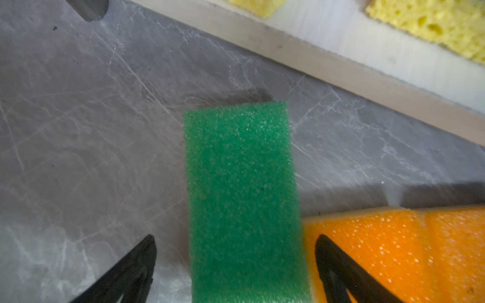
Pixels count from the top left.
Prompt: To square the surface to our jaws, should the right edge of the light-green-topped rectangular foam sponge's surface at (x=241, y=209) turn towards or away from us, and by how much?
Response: turn it towards us by 1 degree

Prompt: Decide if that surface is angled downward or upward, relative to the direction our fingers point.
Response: up

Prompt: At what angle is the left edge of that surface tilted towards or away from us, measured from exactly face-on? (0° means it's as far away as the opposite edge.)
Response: towards by 3 degrees

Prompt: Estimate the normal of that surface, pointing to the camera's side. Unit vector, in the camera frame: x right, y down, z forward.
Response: (0.06, -0.11, -0.99)

